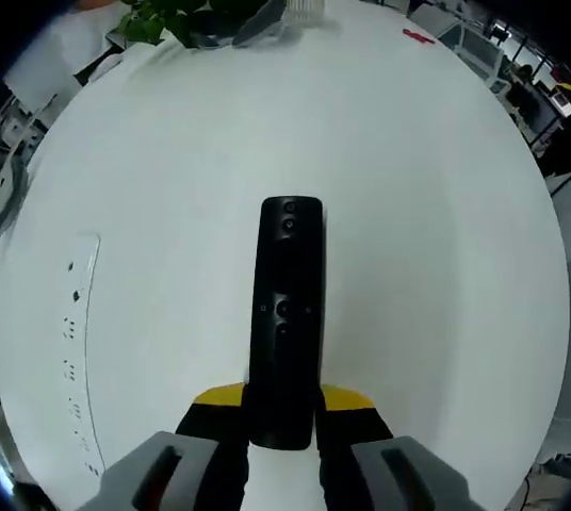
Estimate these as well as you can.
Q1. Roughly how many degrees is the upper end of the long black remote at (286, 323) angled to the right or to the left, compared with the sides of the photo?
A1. right by 3 deg

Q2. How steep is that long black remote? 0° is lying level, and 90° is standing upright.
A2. 2 deg

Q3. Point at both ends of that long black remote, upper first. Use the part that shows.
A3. (291, 196) and (279, 449)

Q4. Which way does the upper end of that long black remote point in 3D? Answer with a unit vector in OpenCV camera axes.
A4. (0.05, -0.95, 0.30)

